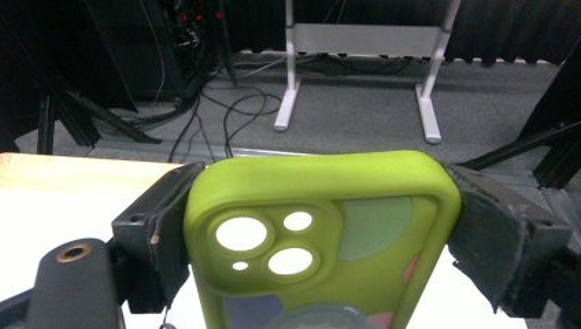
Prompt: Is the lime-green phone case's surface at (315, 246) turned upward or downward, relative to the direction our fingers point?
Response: downward

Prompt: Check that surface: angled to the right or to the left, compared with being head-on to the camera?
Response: to the right

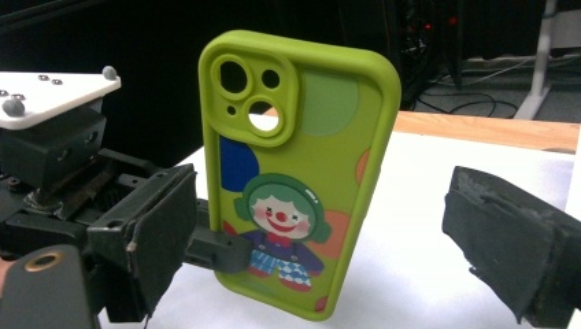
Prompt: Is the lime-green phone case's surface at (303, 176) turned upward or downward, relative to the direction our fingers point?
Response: downward

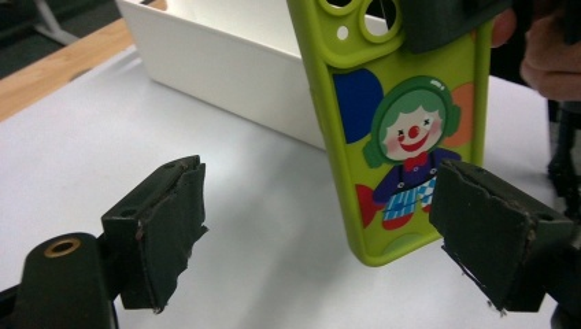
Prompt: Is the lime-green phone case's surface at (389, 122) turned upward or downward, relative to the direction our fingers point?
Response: downward

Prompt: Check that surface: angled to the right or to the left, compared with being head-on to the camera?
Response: to the right

